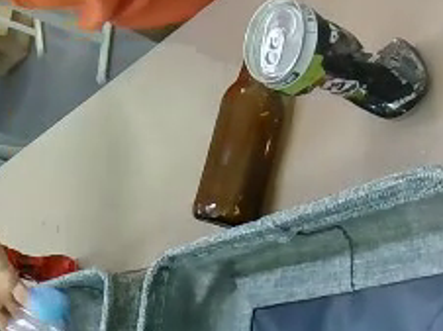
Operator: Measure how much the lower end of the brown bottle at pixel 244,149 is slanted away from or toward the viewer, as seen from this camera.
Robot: Toward by 11°
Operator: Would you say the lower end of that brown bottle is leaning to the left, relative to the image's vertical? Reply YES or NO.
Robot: YES
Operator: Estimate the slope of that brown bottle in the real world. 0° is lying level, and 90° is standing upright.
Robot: 0°
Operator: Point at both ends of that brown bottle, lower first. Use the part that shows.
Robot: 225,226 and 261,72
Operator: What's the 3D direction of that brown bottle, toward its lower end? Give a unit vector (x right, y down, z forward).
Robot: [-0.24, 0.96, -0.15]
